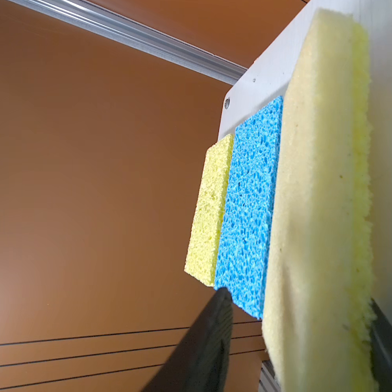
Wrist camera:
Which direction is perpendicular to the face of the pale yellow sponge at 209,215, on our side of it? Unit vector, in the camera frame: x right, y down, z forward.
[-0.95, -0.17, -0.25]
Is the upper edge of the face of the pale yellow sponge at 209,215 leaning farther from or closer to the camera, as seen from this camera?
farther from the camera
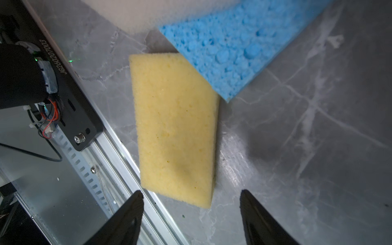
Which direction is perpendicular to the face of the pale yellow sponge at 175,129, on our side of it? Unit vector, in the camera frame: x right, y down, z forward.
[-0.30, 0.31, -0.90]
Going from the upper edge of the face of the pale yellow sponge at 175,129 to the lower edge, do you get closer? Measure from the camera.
no
